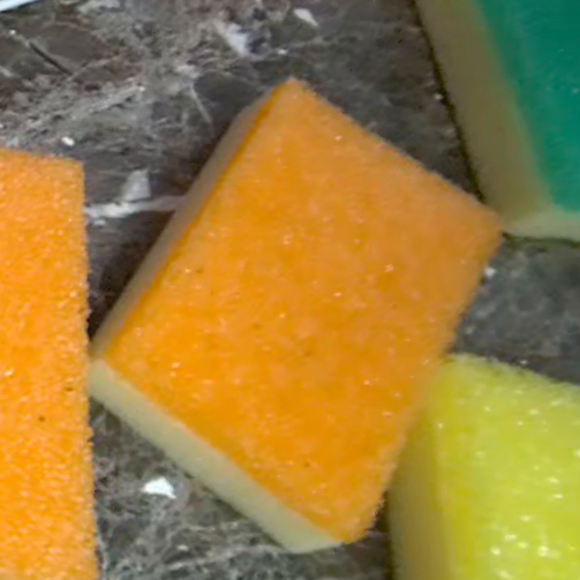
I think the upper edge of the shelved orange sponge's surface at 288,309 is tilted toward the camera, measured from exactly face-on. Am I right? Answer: No.
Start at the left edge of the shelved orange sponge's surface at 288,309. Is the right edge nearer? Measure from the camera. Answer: No.
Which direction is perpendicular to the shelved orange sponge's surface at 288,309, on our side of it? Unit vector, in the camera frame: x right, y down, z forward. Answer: (0.65, -0.38, -0.66)
